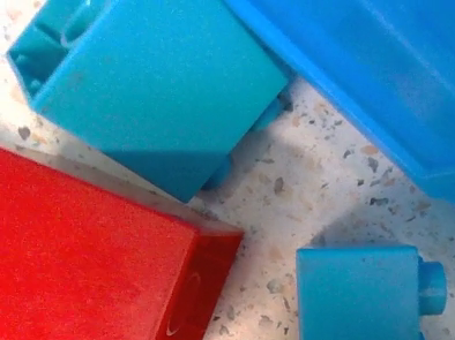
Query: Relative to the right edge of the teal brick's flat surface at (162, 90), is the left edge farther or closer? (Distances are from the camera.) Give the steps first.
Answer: Normal (right, down, forward): [0.35, 0.42, -0.84]
Result: Closer.
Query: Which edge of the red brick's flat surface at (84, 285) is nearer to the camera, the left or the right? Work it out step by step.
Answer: Normal (right, down, forward): [-0.22, -0.12, -0.97]
Result: Right.
